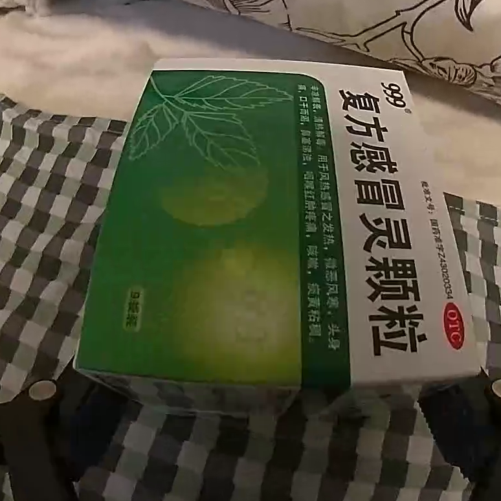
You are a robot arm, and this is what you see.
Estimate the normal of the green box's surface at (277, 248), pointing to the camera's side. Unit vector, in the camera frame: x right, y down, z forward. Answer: x=0.00, y=-0.45, z=-0.89
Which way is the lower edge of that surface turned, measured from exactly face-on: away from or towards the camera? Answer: Towards
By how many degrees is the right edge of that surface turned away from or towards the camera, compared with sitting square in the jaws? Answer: Away by 2°
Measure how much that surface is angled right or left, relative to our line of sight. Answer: Right by 4°
